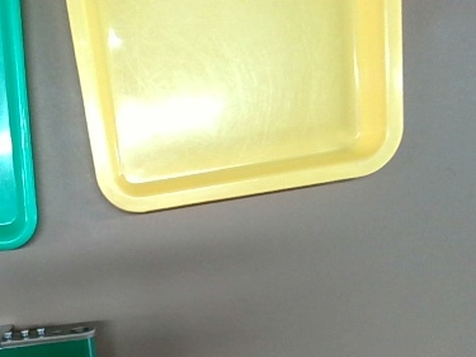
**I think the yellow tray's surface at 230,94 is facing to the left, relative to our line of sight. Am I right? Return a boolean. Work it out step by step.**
Normal (right, down, forward): (0.24, -0.01, -0.97)
Result: false

